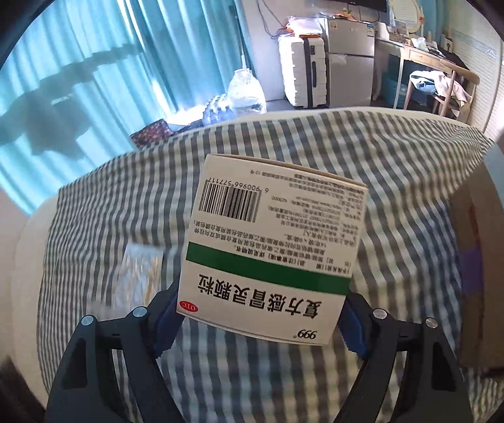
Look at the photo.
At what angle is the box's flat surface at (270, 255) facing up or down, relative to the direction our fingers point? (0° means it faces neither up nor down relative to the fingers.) 19° up
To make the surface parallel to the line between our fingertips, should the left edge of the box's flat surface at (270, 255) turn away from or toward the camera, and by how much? turn it 4° toward the camera
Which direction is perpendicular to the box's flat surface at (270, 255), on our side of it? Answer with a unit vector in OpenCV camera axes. x=-0.11, y=-0.11, z=-0.99
